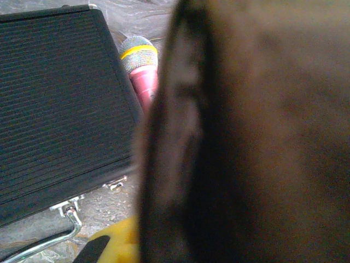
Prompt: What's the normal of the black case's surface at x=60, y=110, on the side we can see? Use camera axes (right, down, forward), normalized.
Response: [0.22, -0.28, -0.93]

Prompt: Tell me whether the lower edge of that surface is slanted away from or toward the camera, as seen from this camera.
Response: toward

